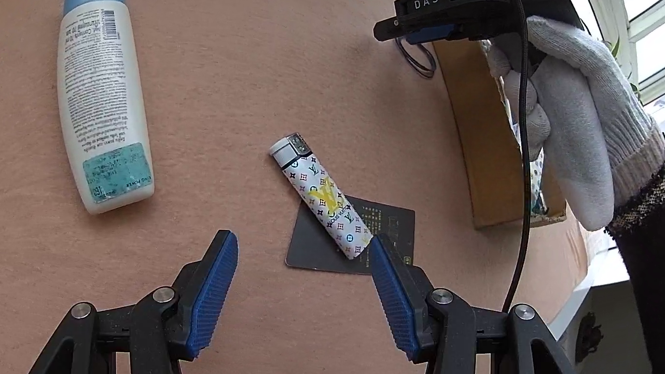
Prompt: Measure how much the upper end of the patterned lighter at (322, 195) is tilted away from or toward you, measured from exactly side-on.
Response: 7° toward

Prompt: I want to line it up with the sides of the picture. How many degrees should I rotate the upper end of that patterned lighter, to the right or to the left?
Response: Turn it 38° right

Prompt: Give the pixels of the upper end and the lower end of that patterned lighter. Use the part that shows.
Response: (279, 140) and (365, 250)

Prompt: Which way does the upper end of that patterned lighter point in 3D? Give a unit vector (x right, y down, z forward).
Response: [-0.60, -0.79, -0.12]

